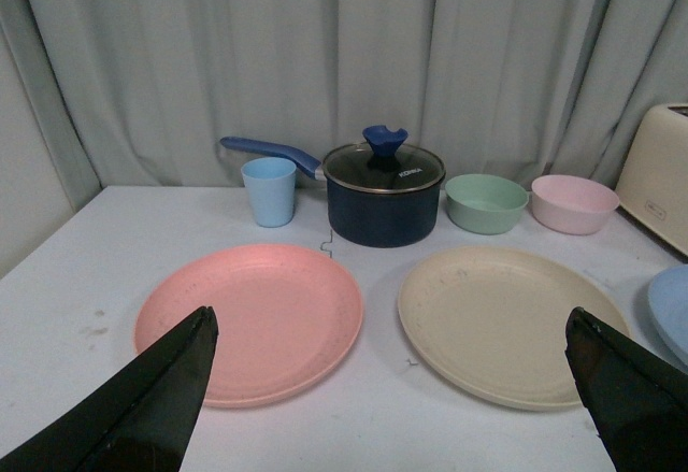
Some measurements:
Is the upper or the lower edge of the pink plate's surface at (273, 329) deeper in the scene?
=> The upper edge
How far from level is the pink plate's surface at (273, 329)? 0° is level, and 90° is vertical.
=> 2°
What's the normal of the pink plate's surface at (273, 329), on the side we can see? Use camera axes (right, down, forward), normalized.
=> (-0.02, -0.84, -0.54)
